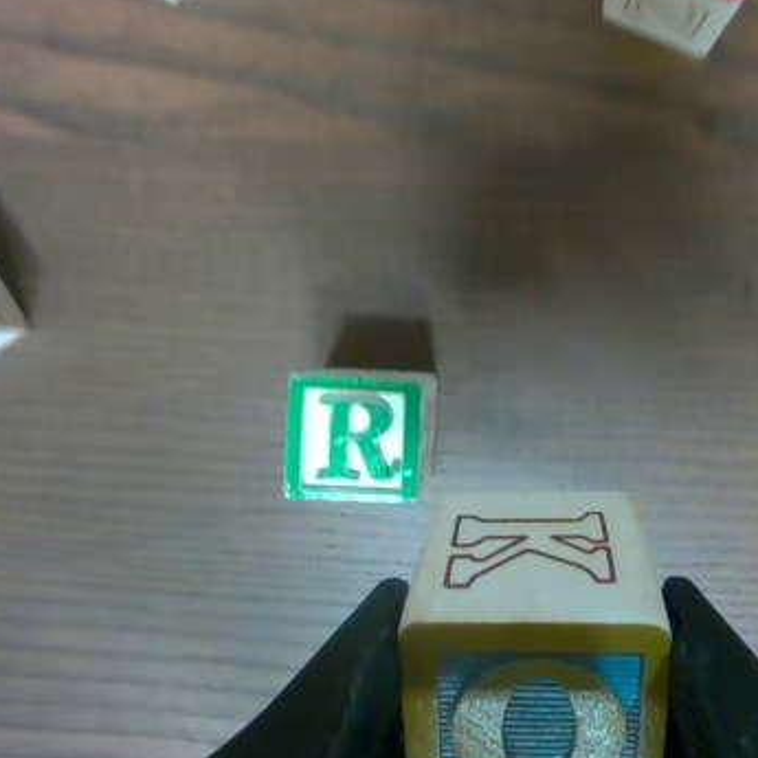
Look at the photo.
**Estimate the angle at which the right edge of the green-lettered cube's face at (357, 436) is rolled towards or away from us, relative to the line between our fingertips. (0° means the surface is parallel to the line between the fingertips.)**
2 degrees away.

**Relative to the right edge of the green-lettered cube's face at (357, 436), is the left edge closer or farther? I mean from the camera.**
Farther.

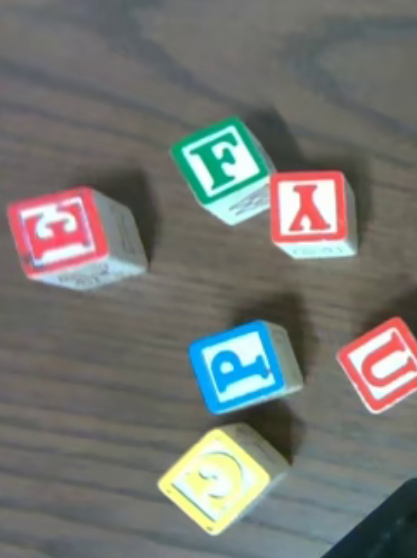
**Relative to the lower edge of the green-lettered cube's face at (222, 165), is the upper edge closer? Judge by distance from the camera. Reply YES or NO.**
NO

